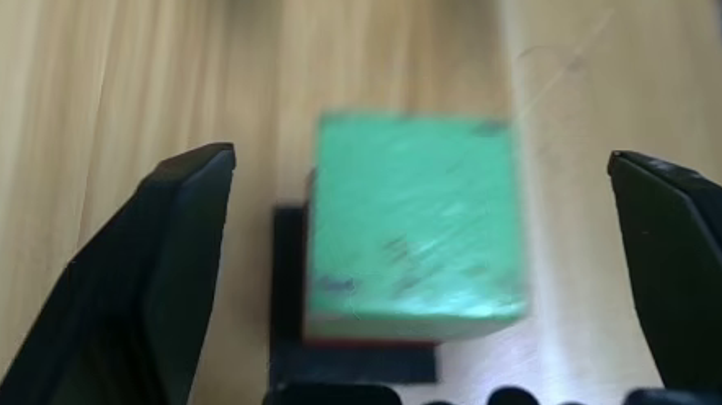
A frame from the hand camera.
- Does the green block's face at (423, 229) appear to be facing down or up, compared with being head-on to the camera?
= up
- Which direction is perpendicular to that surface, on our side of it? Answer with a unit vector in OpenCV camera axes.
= (0.05, -0.34, -0.94)
